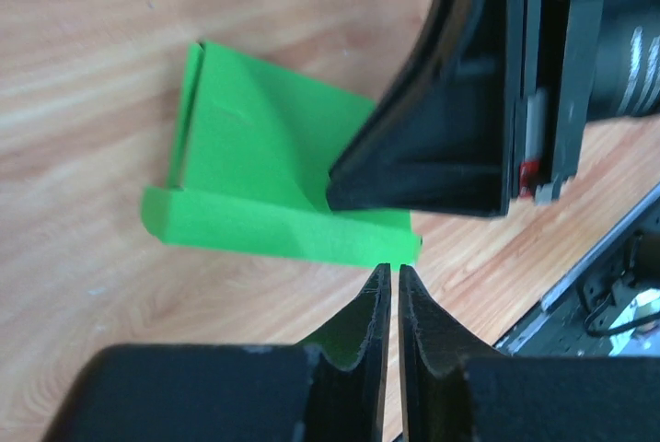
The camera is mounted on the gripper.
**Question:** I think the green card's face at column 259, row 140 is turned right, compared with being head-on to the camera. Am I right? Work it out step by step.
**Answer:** Normal (right, down, forward): x=0.41, y=-0.32, z=-0.85
Result: Yes.

